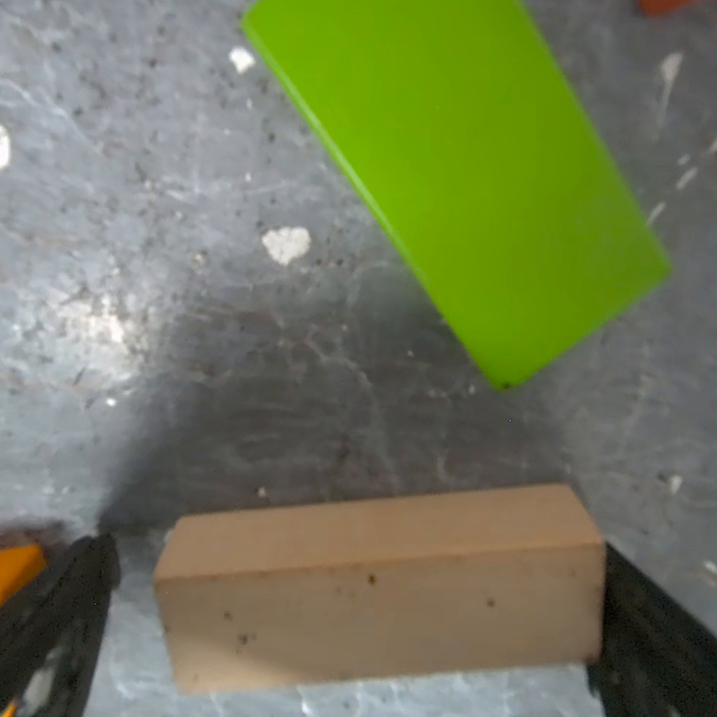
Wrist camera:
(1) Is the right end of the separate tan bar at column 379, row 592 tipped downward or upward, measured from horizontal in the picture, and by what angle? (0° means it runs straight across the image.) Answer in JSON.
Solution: {"direction": "up", "degrees": 5}
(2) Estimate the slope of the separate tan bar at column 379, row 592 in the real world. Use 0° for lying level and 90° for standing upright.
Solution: 1 degree.
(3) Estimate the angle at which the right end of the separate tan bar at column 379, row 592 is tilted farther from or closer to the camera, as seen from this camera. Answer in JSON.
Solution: {"direction": "closer", "degrees": 1}
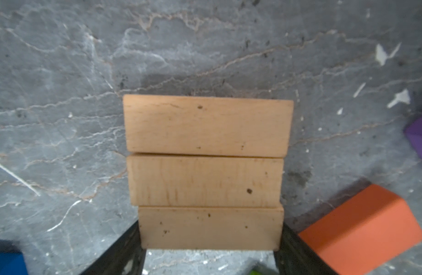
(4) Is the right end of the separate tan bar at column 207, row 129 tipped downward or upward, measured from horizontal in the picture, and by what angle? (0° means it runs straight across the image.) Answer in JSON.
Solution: {"direction": "down", "degrees": 4}
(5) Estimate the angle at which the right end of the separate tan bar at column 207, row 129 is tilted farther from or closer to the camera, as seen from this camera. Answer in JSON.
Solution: {"direction": "closer", "degrees": 1}
